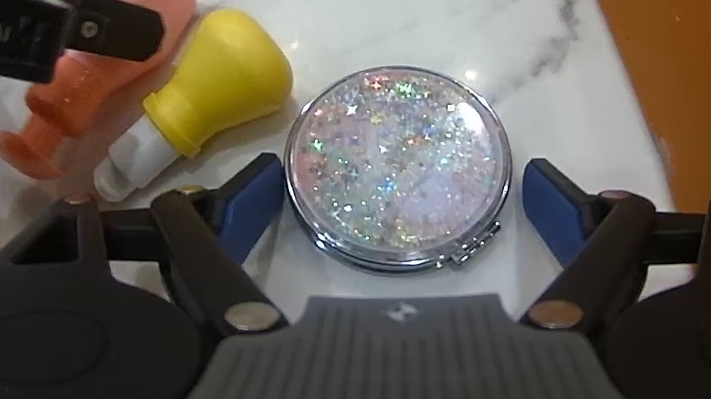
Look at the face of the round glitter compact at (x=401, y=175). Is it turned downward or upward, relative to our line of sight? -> Up
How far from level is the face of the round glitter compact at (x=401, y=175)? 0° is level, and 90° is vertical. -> 1°
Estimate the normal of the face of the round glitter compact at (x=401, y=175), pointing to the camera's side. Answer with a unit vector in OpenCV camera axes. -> [-0.06, -0.38, -0.92]
